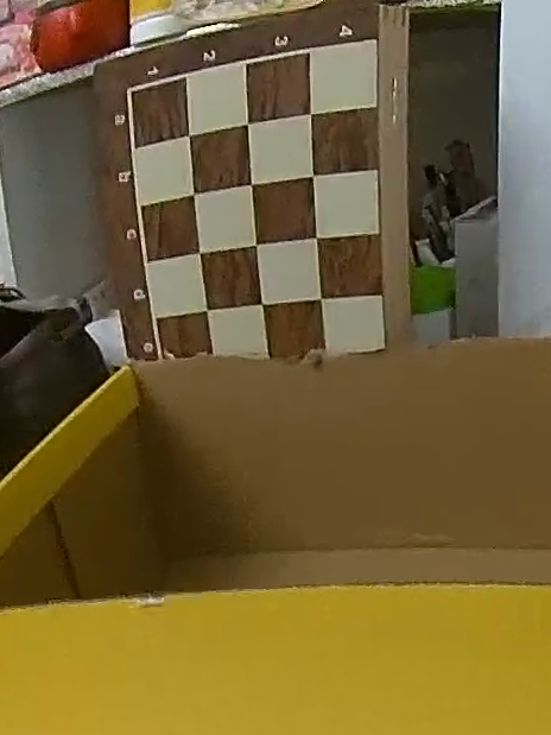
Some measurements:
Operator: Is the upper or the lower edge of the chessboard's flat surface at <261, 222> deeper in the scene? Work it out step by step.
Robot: Normal (right, down, forward): [-0.38, 0.32, -0.86]
Result: lower
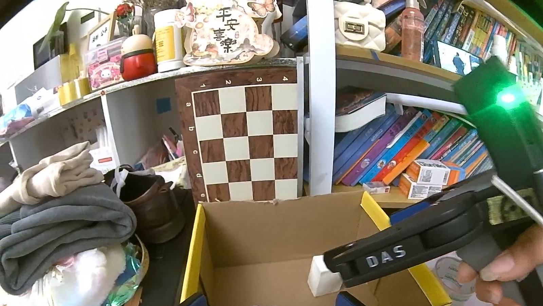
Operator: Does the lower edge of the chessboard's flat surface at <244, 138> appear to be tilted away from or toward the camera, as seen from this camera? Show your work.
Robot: Normal (right, down, forward): [0.04, 0.31, -0.95]
Result: away
